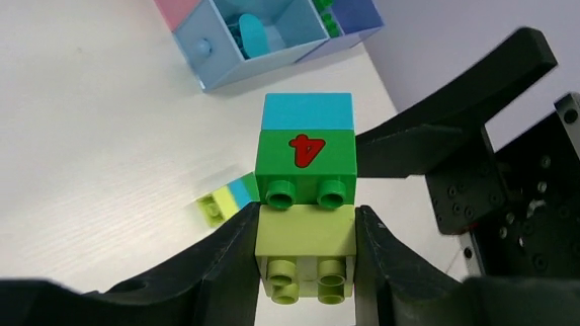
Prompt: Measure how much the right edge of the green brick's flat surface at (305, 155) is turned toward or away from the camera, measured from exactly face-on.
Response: 4° toward

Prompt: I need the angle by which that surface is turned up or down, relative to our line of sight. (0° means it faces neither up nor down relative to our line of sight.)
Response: 38° up

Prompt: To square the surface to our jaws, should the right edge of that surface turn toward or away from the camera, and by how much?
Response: Turn it 1° away from the camera

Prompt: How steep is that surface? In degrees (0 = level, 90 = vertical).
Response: 47°

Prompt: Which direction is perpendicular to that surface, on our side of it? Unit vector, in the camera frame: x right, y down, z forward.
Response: (-0.09, -0.59, -0.80)

